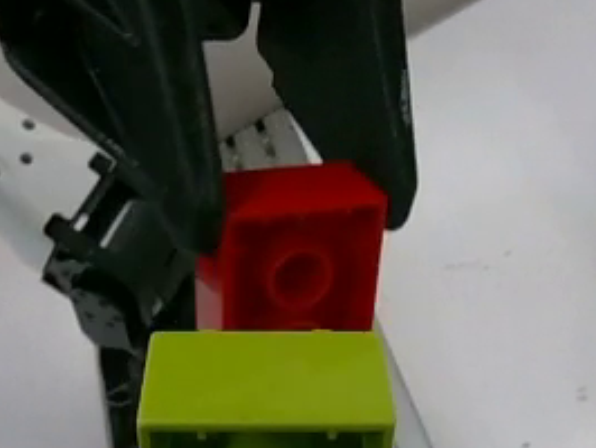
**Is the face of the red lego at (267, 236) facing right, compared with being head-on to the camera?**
Yes.

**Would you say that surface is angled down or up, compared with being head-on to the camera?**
Down.

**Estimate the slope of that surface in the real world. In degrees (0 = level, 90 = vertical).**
88°.

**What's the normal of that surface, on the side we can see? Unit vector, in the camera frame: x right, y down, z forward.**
(0.33, 0.46, -0.82)

